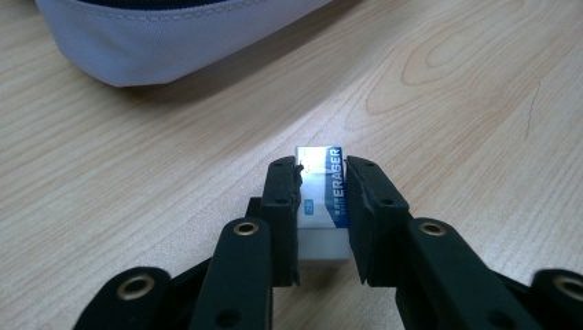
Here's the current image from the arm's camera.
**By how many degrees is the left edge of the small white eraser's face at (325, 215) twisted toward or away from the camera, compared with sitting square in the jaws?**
toward by 1°

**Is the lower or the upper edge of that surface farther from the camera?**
upper

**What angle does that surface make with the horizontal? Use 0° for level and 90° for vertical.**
1°

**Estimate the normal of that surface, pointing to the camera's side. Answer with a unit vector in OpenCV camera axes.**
x=0.02, y=-0.54, z=-0.84

